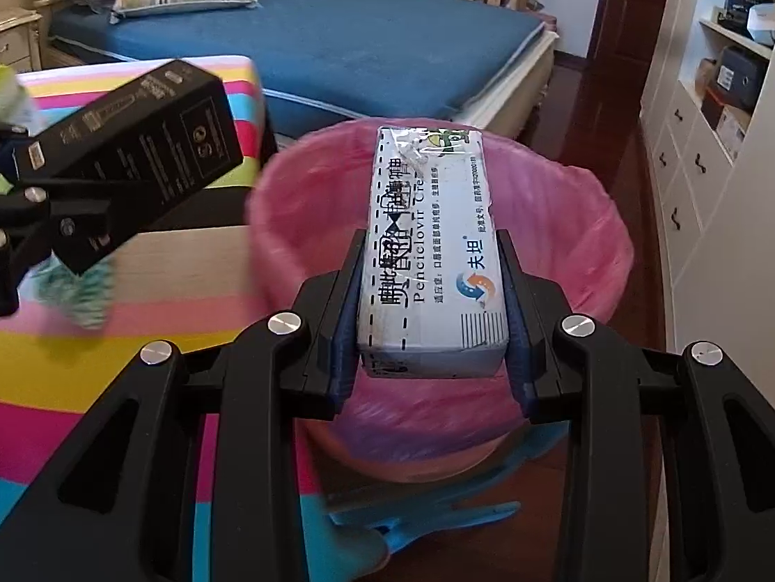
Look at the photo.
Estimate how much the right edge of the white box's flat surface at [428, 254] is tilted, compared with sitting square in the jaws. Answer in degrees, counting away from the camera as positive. 2
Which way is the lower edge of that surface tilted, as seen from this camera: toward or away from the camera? Toward the camera
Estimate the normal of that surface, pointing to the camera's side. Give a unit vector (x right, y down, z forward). [-0.05, -0.48, -0.88]
